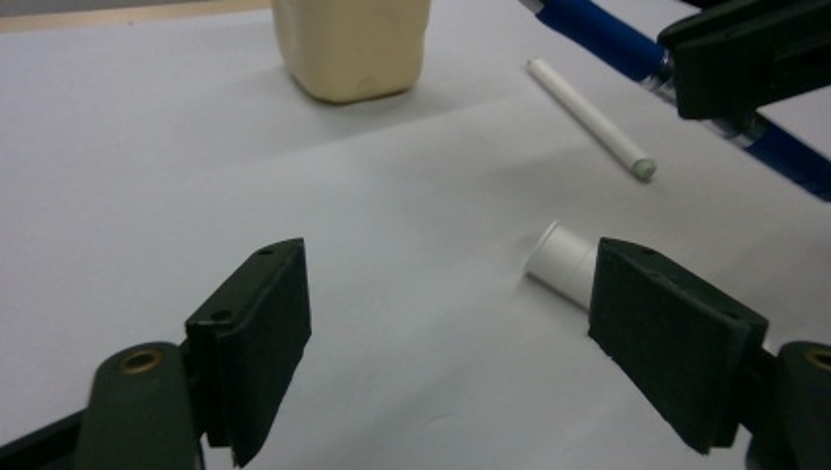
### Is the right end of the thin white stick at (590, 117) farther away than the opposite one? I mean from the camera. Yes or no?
no

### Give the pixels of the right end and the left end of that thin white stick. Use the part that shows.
(653, 176) and (530, 61)

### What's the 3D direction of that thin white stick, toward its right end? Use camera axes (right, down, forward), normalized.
x=0.29, y=0.70, z=-0.65

